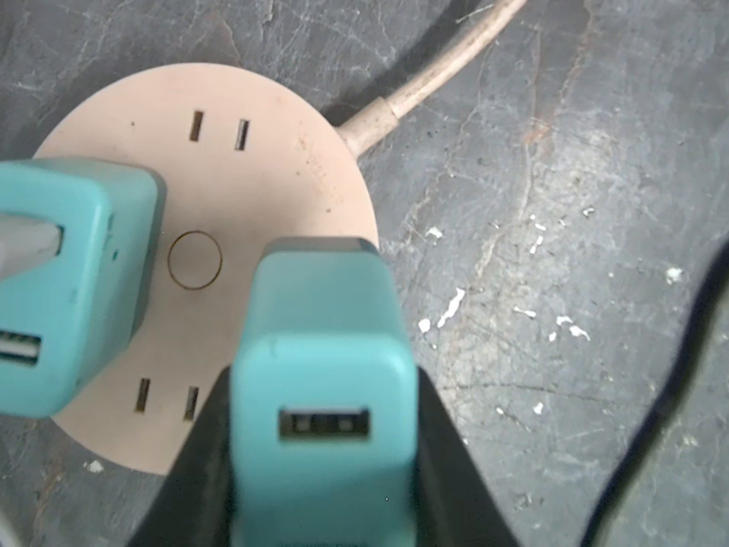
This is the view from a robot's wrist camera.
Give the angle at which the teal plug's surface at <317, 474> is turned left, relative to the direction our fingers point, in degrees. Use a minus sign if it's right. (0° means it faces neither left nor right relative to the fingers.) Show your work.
Normal (right, down, forward): (0.10, 0.36, -0.93)
Fingers: (-0.07, -0.70, 0.71)
Result: -1
